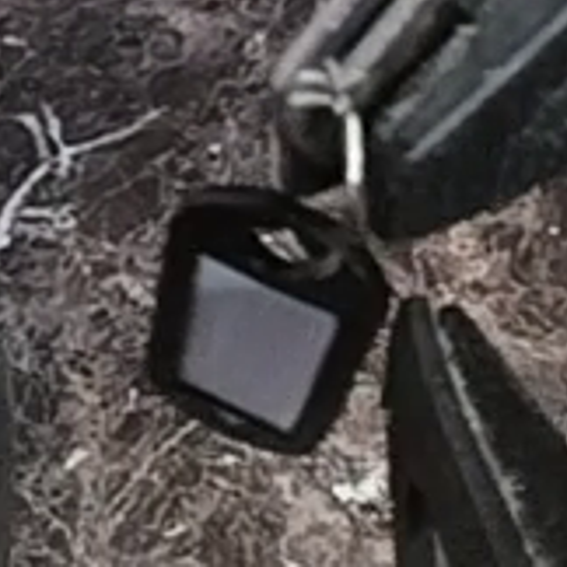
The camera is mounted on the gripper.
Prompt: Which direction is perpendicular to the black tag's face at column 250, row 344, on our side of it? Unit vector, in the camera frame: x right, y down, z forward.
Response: x=-0.40, y=0.58, z=-0.71

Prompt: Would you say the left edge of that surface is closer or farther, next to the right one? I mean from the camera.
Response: farther

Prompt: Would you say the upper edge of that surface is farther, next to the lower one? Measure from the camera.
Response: no

